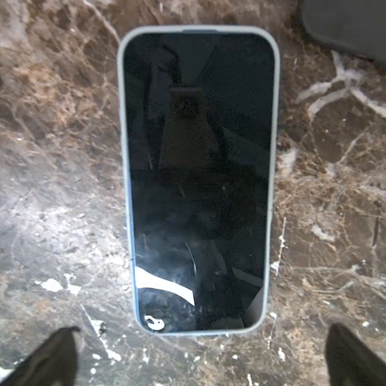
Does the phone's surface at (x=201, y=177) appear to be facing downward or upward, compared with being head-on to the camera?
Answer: downward
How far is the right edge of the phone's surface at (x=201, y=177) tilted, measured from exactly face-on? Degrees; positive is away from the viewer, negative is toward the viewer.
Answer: 3
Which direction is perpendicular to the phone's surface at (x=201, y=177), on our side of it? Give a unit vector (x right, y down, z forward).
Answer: x=0.03, y=0.30, z=-0.95
